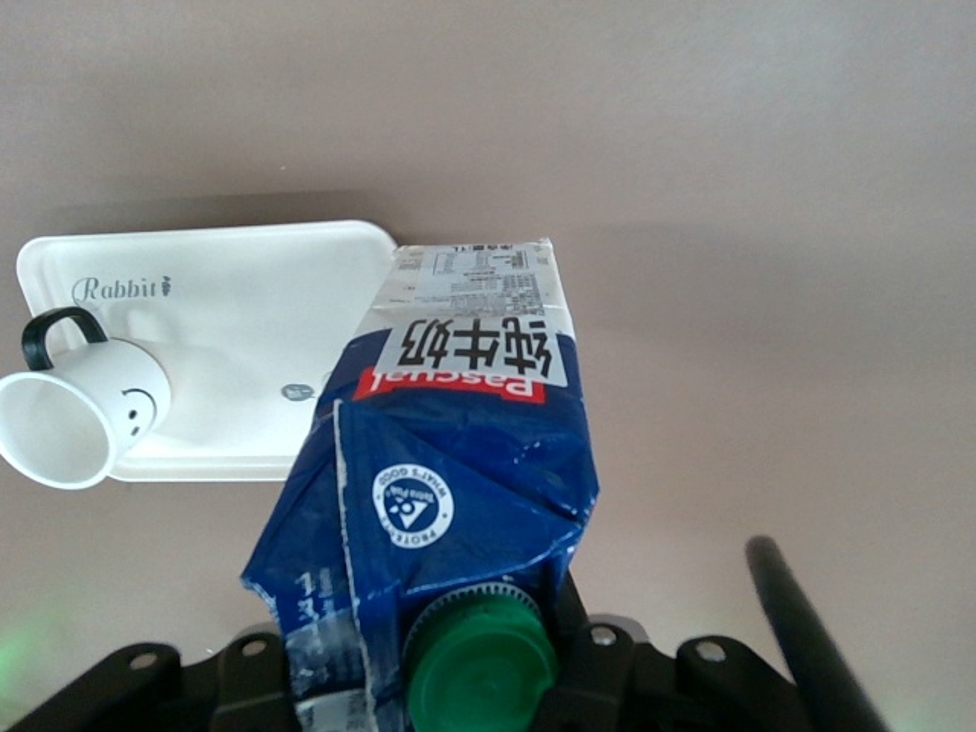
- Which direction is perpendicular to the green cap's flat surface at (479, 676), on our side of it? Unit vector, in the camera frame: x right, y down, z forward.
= (0.14, 0.24, -0.96)
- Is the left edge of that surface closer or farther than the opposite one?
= Closer
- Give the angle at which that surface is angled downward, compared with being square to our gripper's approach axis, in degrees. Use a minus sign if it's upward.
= 8
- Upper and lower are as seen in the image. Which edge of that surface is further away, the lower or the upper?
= Lower
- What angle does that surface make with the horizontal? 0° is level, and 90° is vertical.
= 15°
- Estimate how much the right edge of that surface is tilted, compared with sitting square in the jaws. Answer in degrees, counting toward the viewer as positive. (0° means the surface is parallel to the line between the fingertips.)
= -8
